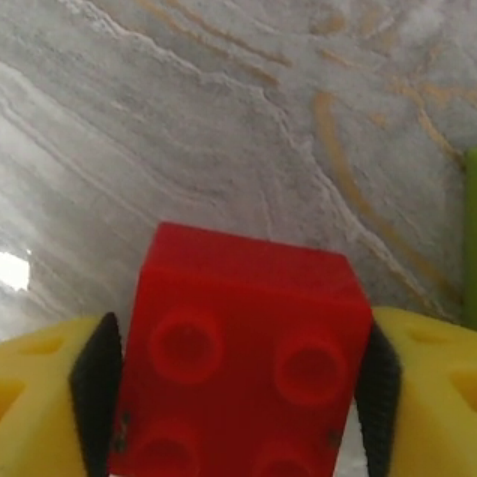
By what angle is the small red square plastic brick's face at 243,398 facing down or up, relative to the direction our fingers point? up by 18 degrees
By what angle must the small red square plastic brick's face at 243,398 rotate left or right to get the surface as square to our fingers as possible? turn it right by 1 degree
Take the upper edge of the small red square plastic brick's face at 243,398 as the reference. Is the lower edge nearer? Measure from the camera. no
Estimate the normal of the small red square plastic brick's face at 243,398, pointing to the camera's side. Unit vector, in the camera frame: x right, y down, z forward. x=0.00, y=0.32, z=-0.95
